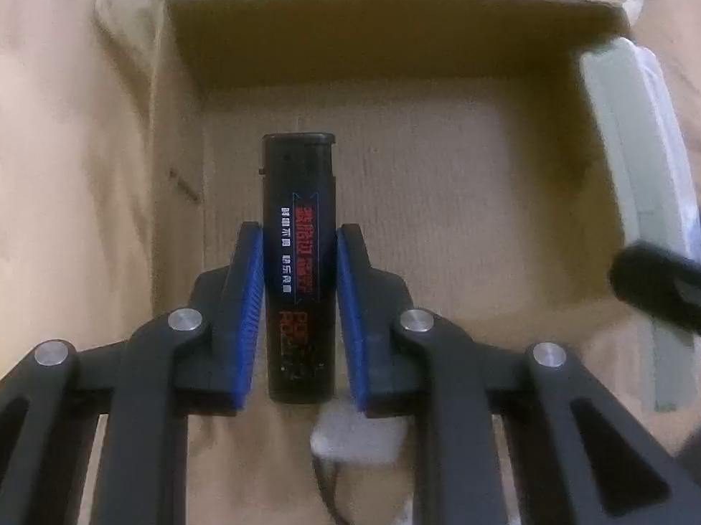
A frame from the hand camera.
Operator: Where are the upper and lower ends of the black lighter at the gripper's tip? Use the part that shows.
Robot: (294, 133) and (304, 402)
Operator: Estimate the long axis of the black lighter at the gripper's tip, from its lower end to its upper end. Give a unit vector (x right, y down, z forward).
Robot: (-0.03, -0.98, -0.21)
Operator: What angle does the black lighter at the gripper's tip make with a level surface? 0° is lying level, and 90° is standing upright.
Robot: 18°
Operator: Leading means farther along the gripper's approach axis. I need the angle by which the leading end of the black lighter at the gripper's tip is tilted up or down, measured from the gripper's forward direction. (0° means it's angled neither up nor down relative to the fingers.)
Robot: 68° up
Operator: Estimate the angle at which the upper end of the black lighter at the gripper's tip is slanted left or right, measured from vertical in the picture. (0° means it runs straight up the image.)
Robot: 2° left
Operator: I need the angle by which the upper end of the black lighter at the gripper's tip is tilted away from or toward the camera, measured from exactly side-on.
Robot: 14° toward
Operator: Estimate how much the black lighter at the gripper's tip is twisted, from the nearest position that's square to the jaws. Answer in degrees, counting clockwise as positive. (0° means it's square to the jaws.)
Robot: -3
